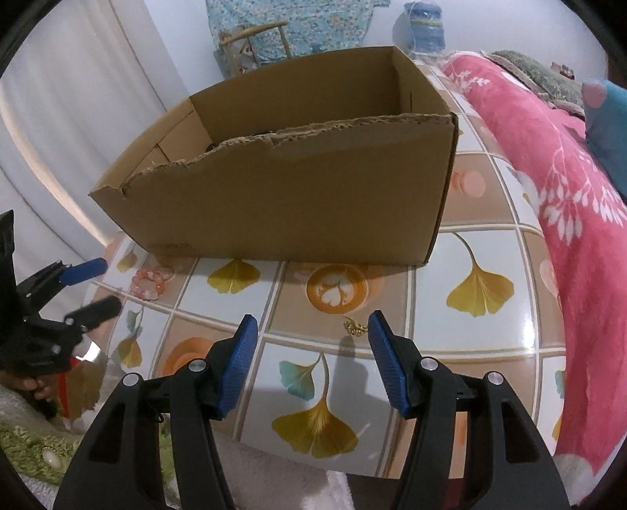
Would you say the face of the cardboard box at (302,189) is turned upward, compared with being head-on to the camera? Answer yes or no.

no

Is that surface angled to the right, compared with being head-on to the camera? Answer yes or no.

no

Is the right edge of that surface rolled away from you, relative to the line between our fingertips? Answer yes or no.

no

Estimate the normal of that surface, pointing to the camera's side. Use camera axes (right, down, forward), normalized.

[-0.17, 0.85, -0.49]

